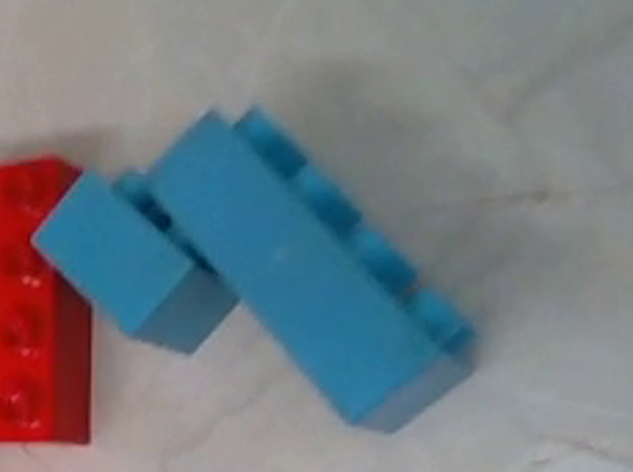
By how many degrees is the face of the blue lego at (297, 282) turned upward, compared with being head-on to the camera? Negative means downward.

10

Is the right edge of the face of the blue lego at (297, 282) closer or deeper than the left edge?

Closer.

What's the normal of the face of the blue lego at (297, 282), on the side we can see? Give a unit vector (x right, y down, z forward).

[-0.27, -0.20, -0.94]

